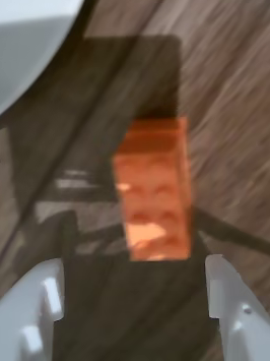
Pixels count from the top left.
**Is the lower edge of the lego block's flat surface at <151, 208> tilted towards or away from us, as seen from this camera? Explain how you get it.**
Normal (right, down, forward): [-0.19, 0.46, -0.87]
Result: away

